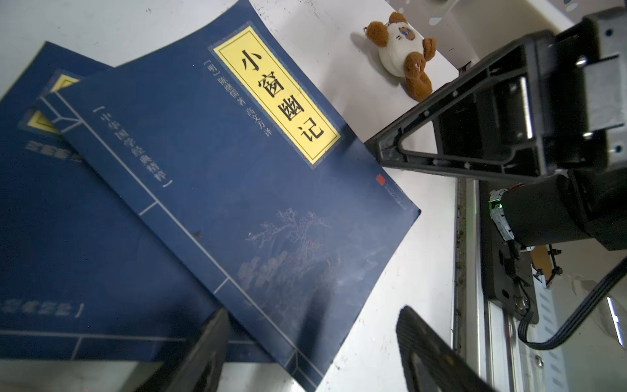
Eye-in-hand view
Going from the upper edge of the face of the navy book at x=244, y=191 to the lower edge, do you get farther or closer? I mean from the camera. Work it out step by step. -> Normal (right, down, forward): [0.35, -0.22, -0.91]
Result: Closer.
